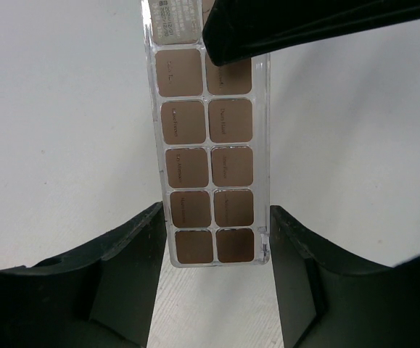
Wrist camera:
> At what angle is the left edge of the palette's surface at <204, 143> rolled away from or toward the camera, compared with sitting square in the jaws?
0 degrees
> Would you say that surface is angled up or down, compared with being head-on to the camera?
down
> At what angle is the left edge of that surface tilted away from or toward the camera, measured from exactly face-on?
away by 5 degrees
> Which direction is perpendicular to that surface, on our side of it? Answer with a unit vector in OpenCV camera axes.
[-0.06, 0.30, -0.95]
